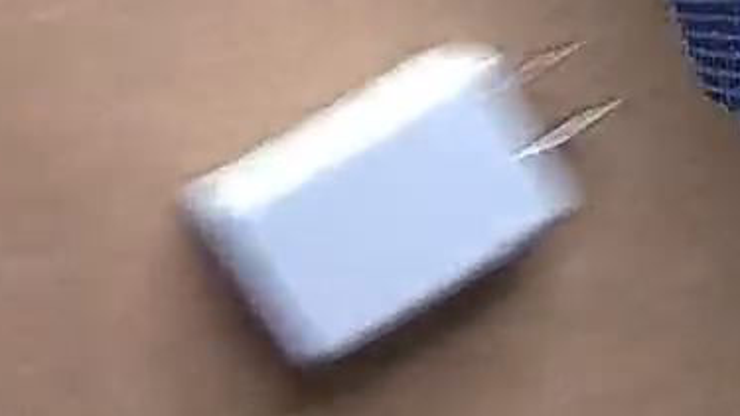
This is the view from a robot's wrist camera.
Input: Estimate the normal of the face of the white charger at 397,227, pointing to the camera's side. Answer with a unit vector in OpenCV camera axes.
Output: (0.25, 0.19, -0.95)
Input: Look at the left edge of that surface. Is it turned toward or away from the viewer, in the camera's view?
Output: Toward the viewer.
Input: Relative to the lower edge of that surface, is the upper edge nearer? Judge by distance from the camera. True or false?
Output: True.
